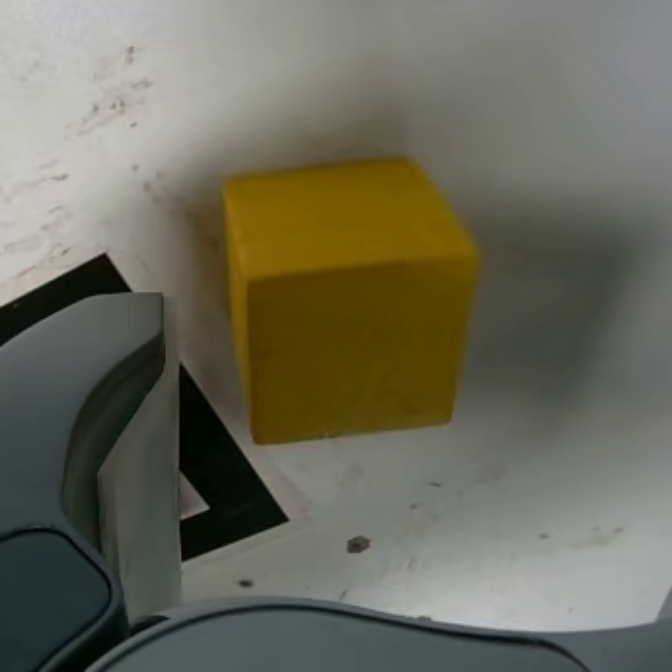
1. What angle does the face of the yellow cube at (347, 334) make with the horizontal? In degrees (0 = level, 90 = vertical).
3°
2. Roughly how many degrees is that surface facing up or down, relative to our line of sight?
34° down
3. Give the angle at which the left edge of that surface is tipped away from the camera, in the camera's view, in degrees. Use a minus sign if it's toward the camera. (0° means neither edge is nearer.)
-15
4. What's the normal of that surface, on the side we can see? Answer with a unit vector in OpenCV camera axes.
[0.20, 0.55, -0.81]
